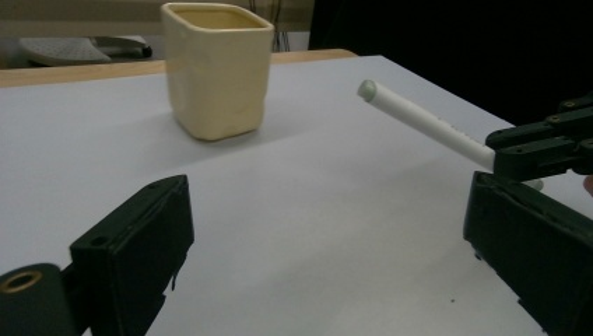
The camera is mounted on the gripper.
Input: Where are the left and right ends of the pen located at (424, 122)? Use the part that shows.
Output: (360, 85) and (497, 164)
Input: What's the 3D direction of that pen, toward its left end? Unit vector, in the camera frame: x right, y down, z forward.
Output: (-0.88, -0.40, -0.26)
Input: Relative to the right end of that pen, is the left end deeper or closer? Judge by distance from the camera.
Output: closer
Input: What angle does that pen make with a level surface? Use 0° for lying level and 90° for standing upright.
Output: 19°
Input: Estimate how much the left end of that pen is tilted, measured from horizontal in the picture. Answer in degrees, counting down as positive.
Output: -30
